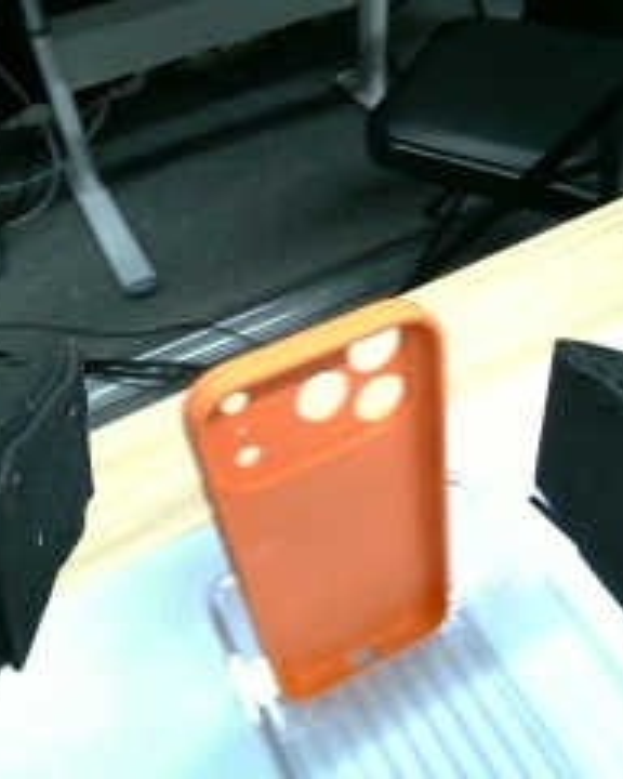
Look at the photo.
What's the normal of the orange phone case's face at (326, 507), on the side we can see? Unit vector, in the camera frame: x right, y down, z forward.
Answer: [0.43, 0.50, -0.75]
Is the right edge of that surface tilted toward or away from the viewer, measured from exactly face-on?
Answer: away
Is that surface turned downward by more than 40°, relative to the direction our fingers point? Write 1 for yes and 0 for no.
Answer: 0
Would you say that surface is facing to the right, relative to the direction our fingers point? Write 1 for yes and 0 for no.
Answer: 1
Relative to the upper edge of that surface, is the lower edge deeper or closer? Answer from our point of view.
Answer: deeper
